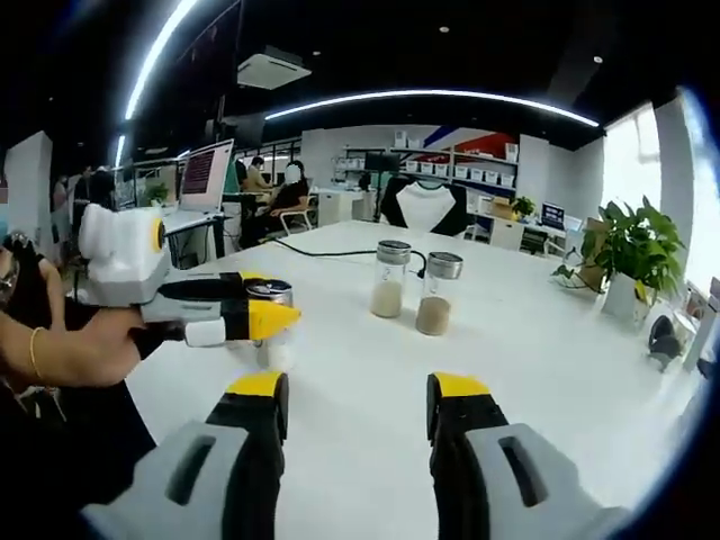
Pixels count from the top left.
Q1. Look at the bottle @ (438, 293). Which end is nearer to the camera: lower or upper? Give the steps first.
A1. Ends: lower (429, 334); upper (446, 252)
Axis, upper to lower (right, down, forward): [-0.05, 0.93, 0.36]
Result: upper

